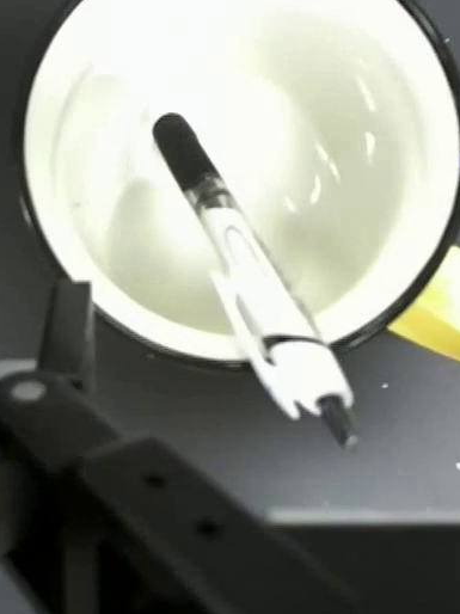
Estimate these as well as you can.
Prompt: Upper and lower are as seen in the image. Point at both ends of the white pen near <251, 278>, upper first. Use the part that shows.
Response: <166, 114> and <340, 452>

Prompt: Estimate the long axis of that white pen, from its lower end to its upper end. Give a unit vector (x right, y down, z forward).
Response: (-0.28, -0.62, 0.74)

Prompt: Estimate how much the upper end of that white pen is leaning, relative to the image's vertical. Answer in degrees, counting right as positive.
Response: -27

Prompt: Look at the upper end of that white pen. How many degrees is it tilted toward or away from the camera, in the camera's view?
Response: Away from the camera by 51 degrees.

